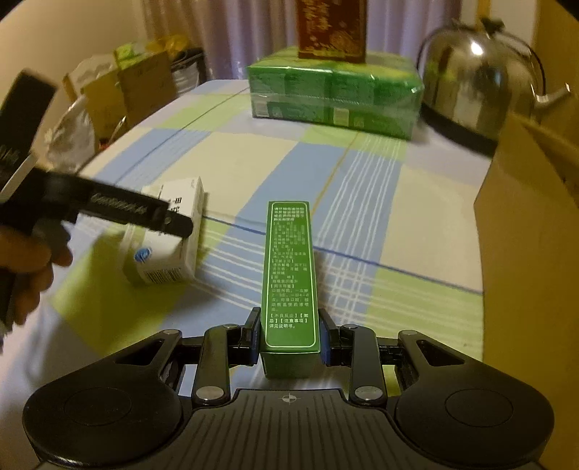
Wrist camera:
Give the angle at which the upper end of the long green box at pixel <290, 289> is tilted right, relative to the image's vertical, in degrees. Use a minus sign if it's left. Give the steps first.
Ends: upper <286, 201>; lower <293, 378>
Result: -2
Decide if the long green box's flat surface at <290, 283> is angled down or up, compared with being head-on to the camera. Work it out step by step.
Normal (right, down, forward): (-0.02, -0.67, -0.74)
Result: Up.
